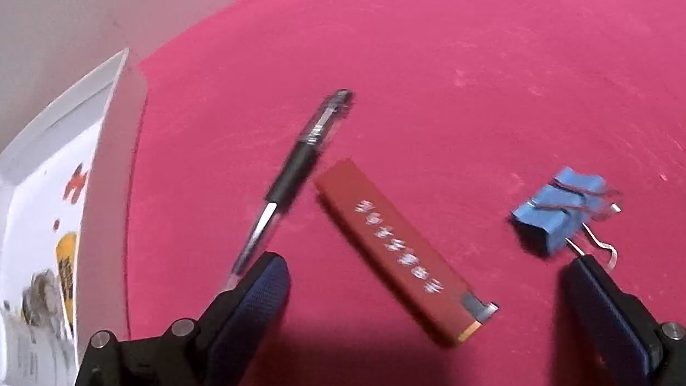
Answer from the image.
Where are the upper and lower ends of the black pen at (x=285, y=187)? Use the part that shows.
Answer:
(x=347, y=87) and (x=231, y=290)
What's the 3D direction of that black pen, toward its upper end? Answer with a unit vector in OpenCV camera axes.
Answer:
[0.44, -0.84, 0.30]
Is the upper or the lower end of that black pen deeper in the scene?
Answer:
Upper.
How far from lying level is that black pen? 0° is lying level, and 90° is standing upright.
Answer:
1 deg.
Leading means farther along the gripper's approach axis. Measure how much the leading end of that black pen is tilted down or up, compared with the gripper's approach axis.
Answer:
Up by 45 deg.
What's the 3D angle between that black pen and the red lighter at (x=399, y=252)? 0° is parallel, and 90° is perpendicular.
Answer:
62 deg.
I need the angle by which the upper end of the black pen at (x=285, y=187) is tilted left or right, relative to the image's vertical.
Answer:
Right by 30 deg.
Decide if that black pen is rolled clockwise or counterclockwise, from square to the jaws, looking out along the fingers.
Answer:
Clockwise.
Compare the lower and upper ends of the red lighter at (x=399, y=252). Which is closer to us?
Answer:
Lower.
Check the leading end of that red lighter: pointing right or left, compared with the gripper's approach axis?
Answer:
Left.
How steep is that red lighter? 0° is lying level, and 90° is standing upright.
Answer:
2 deg.
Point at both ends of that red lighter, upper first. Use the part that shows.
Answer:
(x=327, y=168) and (x=475, y=332)
